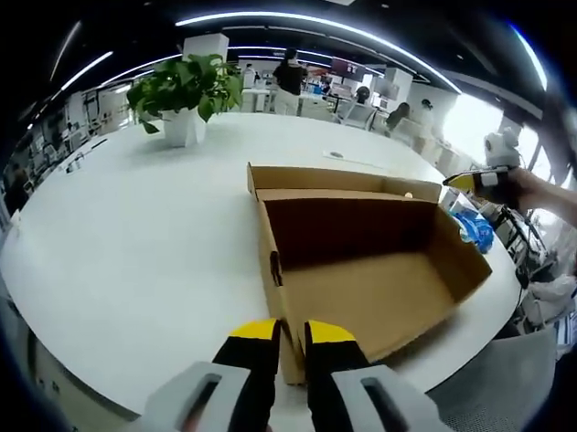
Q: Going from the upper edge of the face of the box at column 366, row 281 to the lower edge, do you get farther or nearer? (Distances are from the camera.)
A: nearer
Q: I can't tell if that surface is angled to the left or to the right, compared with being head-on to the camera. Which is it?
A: to the right
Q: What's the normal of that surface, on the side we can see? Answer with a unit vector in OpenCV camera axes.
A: x=0.13, y=-0.75, z=-0.65
